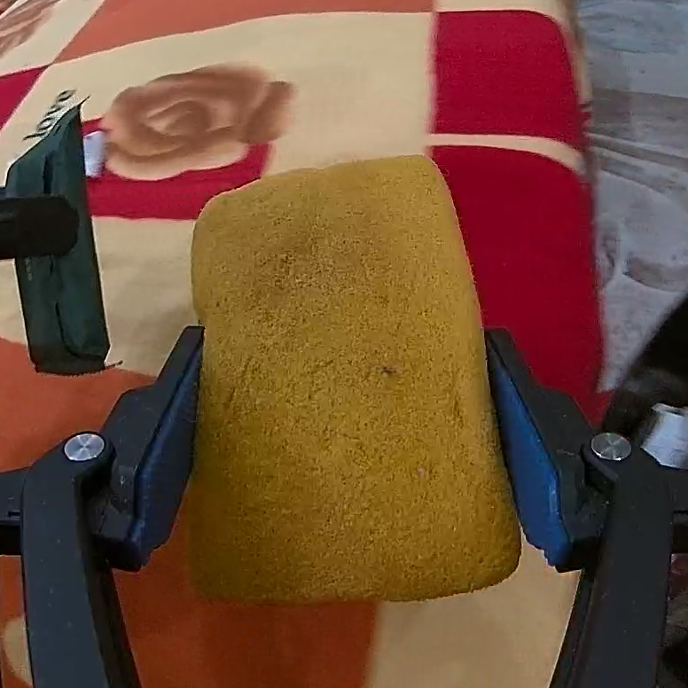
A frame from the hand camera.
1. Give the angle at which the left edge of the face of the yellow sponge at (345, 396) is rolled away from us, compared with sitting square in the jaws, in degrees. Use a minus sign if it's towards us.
11
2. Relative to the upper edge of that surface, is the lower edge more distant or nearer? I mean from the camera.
Nearer.
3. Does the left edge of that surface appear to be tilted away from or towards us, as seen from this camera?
Away.
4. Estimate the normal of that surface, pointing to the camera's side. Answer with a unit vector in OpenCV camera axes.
x=-0.17, y=-0.33, z=-0.93
